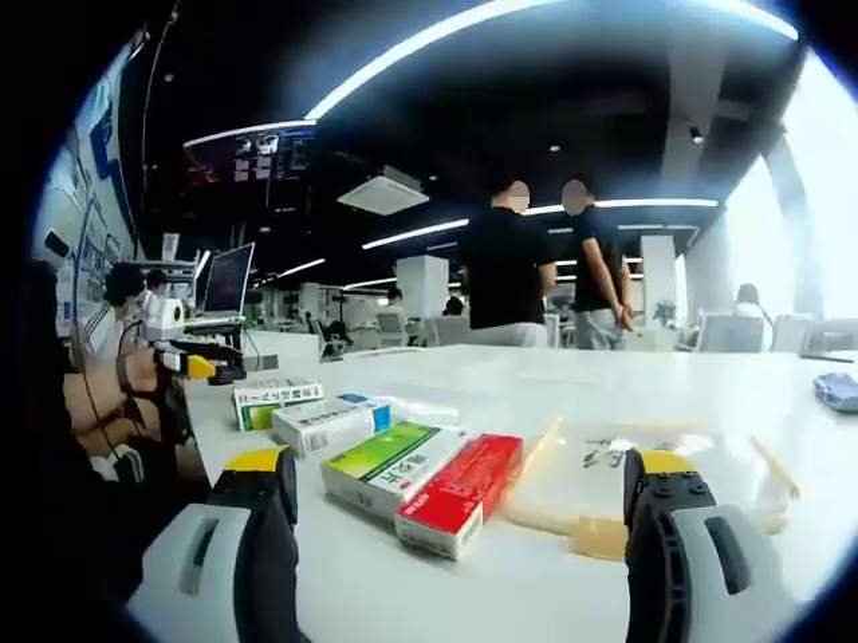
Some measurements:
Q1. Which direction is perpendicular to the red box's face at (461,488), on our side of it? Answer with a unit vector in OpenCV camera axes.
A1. [0.01, -1.00, -0.02]

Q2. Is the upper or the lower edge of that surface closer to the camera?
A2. the lower edge

